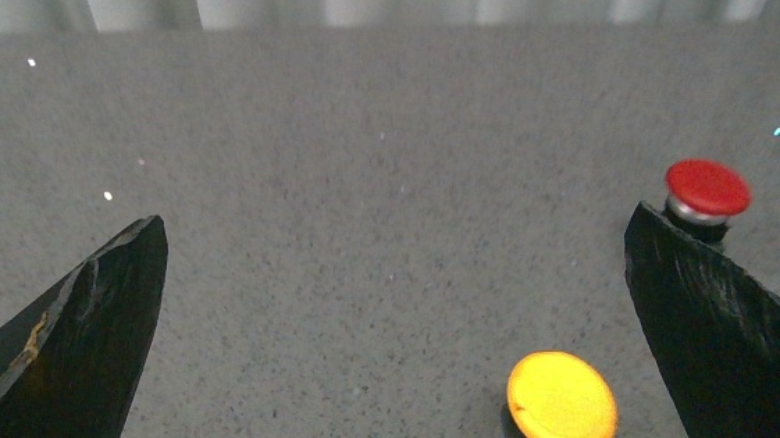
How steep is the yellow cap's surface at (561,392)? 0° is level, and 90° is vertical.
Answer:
2 deg
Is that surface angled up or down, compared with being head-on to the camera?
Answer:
up
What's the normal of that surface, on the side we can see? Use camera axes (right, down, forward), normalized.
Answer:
x=0.00, y=-0.66, z=-0.75
